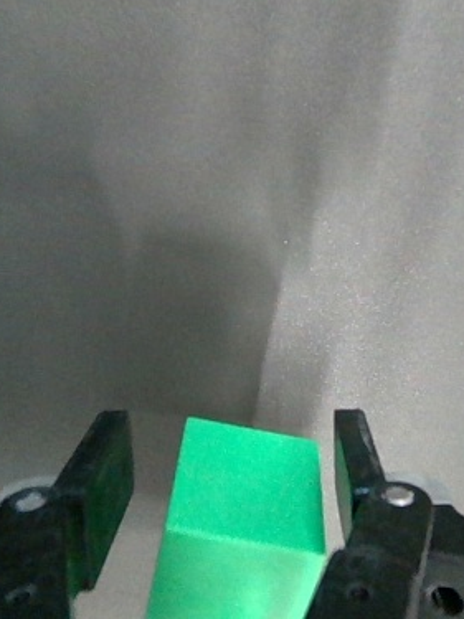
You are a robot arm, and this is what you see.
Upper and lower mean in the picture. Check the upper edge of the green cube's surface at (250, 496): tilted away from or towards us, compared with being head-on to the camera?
Away from us.
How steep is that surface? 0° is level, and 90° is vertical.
85 degrees.
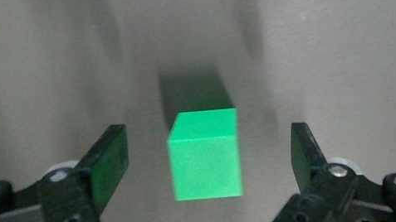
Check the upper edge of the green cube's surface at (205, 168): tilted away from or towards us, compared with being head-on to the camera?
Towards us.
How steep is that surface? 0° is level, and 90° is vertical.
2 degrees.
